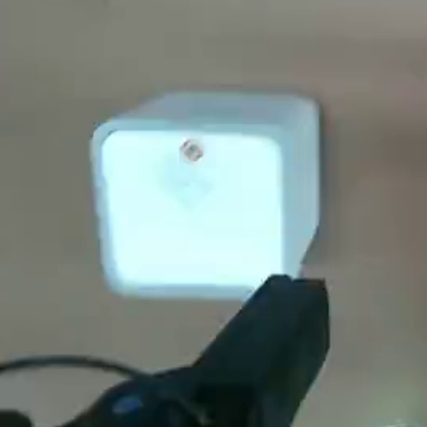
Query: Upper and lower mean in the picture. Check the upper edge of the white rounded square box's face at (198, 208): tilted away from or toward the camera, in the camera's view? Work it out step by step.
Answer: Normal (right, down, forward): (-0.35, 0.42, -0.84)
Result: Toward the camera.
